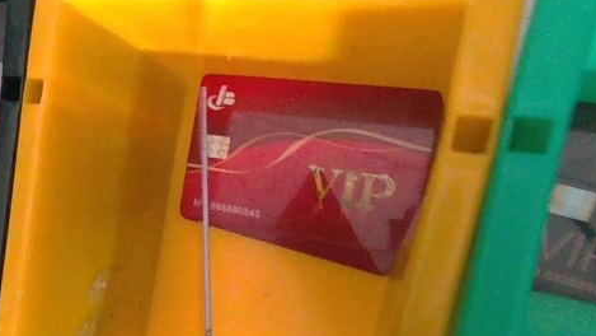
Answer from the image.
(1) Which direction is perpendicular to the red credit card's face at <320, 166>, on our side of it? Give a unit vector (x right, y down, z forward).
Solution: (-0.22, -0.11, -0.97)
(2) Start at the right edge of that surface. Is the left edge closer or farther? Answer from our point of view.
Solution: farther
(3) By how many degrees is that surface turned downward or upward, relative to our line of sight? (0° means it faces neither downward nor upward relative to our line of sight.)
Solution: 7° up
